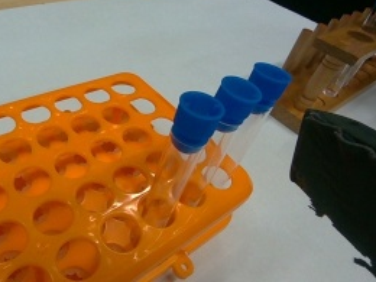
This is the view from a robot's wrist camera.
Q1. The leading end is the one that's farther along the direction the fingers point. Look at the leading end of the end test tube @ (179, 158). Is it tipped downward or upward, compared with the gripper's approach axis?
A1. down

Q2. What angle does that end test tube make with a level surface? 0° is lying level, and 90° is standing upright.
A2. 87 degrees

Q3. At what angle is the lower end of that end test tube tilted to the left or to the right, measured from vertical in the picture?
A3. 23 degrees left

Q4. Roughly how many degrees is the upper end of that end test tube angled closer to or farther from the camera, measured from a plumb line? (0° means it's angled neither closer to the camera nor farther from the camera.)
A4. 3 degrees closer

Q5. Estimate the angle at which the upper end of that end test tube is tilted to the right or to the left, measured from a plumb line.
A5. 1 degree left

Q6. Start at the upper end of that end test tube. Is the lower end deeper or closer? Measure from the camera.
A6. deeper

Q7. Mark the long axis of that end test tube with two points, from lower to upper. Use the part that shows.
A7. (151, 224) and (207, 94)

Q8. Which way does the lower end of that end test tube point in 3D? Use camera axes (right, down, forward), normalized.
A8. (-0.28, 0.65, 0.70)

